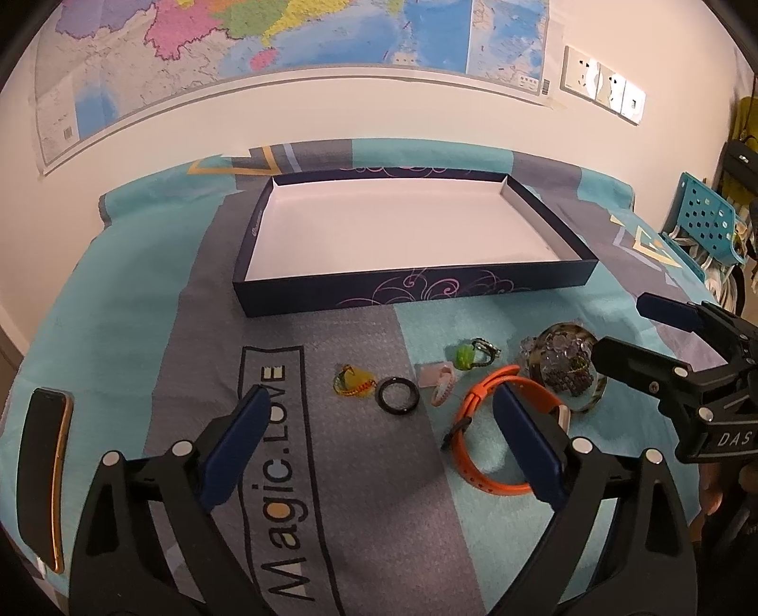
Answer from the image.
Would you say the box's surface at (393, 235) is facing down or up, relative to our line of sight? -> up
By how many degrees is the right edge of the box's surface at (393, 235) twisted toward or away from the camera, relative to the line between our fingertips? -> away by 2°
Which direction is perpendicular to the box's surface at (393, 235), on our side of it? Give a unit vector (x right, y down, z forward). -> [0.05, -0.66, -0.75]
